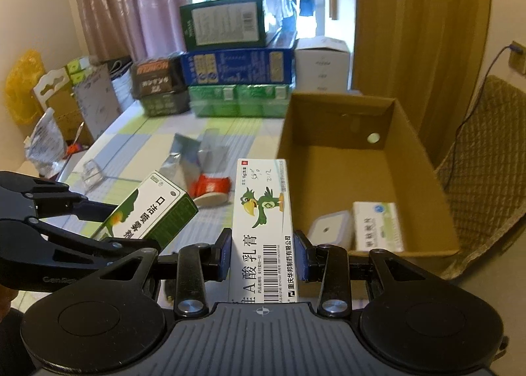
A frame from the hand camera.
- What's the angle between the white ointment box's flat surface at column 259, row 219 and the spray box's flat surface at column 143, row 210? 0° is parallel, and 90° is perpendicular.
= 10°.
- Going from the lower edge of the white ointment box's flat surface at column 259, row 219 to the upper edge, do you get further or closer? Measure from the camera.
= Further.
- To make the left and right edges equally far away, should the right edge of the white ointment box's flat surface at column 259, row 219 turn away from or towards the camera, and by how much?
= 0°.
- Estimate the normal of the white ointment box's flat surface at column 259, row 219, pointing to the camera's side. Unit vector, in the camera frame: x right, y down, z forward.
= (0.01, -0.60, -0.80)
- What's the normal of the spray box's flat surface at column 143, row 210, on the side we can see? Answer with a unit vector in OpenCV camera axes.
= (-0.16, -0.59, -0.79)
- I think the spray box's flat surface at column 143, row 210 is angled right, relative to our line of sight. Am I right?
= Nope.
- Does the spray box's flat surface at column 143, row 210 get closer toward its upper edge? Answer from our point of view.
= Nope.
